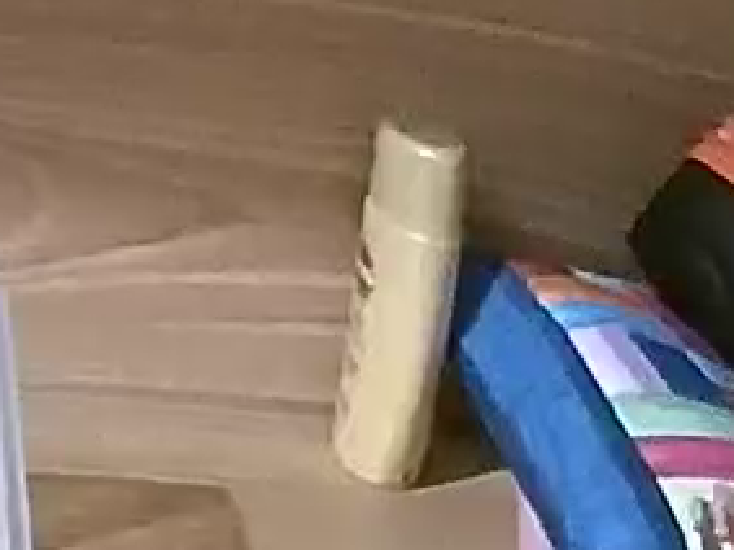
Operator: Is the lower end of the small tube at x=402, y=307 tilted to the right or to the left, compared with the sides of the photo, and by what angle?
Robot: left by 7 deg
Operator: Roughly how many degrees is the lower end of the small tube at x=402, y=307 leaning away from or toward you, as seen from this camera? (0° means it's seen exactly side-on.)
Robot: away by 20 deg
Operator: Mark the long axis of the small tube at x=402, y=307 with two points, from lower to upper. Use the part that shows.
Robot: x=375, y=487 and x=422, y=126
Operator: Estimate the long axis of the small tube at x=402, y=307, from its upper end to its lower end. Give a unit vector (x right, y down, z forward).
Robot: [-0.14, 0.93, 0.33]
